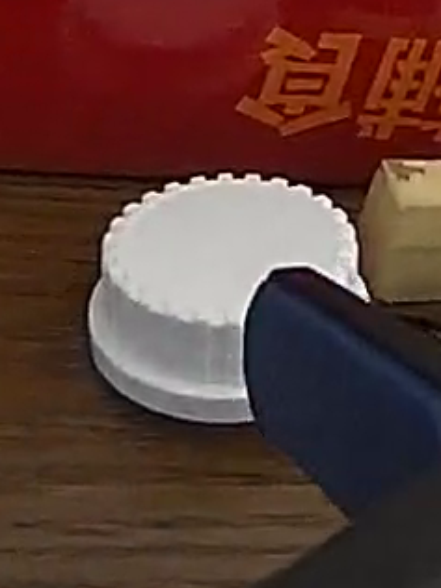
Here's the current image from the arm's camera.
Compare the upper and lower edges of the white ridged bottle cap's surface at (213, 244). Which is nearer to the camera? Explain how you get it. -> Normal (right, down, forward): x=0.11, y=-0.74, z=-0.67
Result: The lower edge
